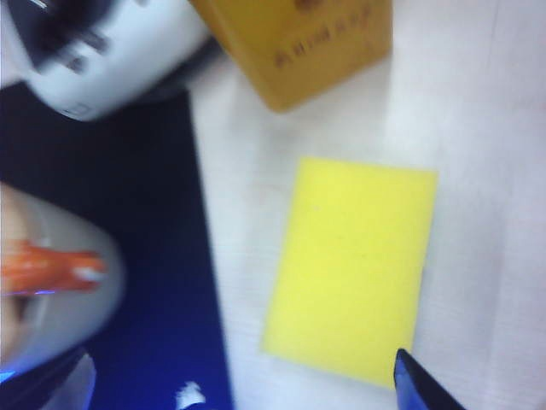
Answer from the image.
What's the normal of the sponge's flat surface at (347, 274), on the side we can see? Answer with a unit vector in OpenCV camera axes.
(-0.29, -0.16, -0.94)
